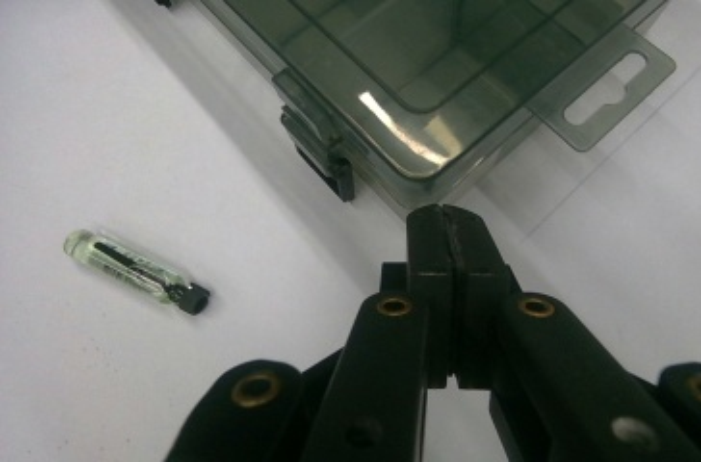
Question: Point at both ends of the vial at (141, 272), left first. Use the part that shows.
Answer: (67, 236) and (206, 304)

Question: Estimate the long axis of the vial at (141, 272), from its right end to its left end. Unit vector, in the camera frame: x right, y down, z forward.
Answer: x=-0.89, y=-0.38, z=0.26

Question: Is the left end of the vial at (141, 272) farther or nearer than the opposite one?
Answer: Farther.

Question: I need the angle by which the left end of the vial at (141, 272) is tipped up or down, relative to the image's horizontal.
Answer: 26 degrees up.

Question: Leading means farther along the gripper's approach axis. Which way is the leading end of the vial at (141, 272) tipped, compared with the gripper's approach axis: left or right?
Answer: Left.

